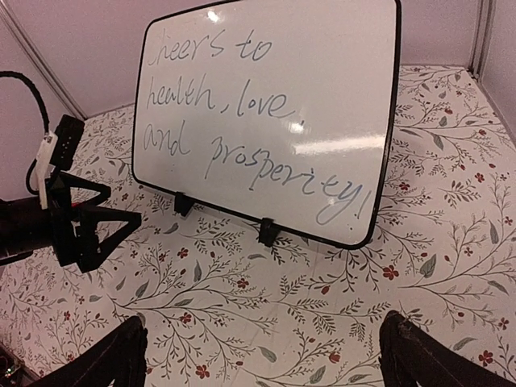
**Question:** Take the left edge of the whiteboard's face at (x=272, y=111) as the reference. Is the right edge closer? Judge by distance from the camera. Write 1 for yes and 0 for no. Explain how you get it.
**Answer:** Normal (right, down, forward): (-0.51, 0.15, -0.84)
Result: 1

